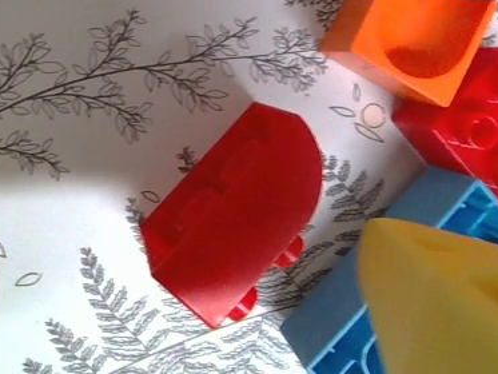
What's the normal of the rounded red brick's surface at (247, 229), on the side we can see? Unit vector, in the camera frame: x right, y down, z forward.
x=0.19, y=0.15, z=-0.97
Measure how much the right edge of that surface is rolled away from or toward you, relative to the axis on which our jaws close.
away by 3°
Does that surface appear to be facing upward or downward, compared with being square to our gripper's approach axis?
up
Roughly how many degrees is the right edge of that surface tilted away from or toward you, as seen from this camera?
away by 11°
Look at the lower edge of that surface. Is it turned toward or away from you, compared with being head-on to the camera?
away
